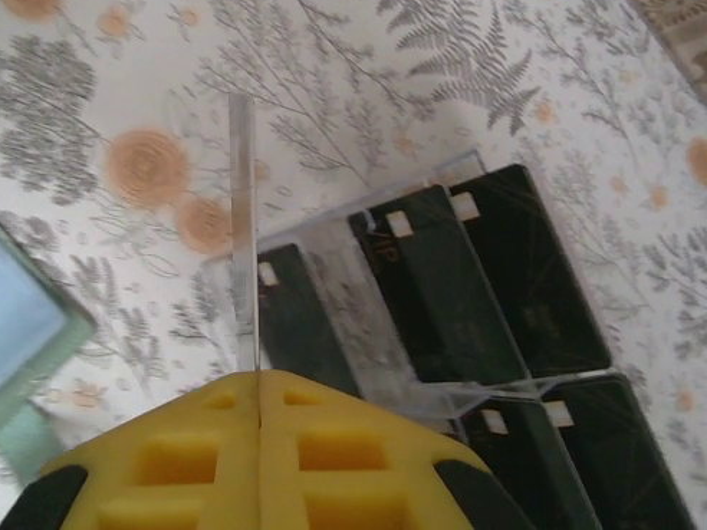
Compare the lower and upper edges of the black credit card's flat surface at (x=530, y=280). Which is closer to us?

the upper edge

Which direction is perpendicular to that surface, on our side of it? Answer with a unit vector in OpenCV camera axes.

x=-0.37, y=0.37, z=-0.85

